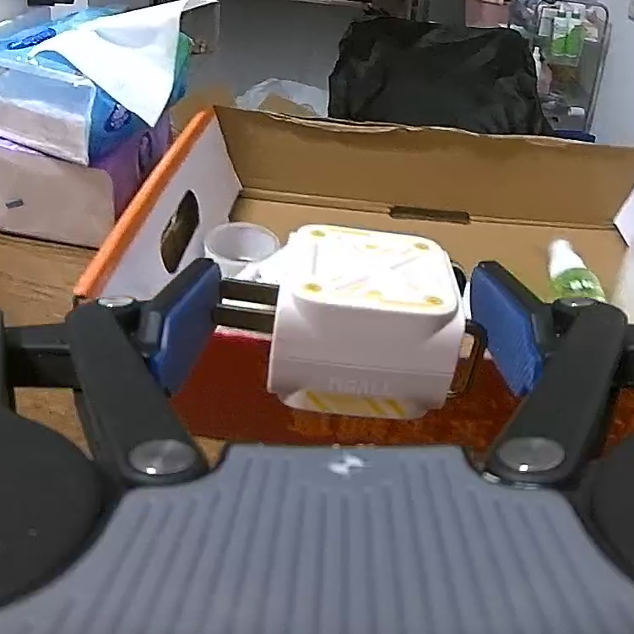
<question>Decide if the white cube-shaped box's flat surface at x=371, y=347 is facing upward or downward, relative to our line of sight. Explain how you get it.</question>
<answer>Normal (right, down, forward): x=-0.10, y=0.48, z=-0.87
Result: down</answer>
